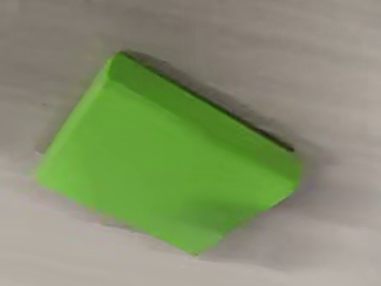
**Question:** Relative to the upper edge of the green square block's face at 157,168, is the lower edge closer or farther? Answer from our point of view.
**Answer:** Farther.

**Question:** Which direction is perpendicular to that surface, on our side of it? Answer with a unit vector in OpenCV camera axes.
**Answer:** (-0.21, 0.75, -0.63)

